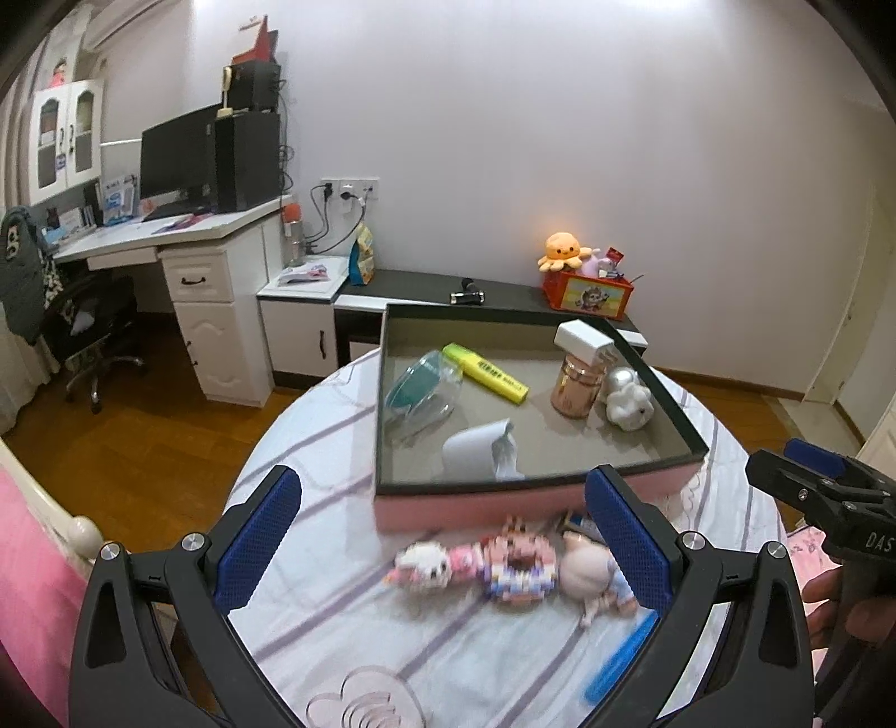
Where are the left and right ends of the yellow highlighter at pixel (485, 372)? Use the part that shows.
(445, 345) and (525, 398)
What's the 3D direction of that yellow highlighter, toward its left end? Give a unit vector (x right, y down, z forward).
(-0.77, -0.52, 0.38)
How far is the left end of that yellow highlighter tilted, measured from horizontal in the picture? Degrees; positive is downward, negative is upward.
-33
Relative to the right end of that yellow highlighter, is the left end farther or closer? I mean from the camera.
Farther.
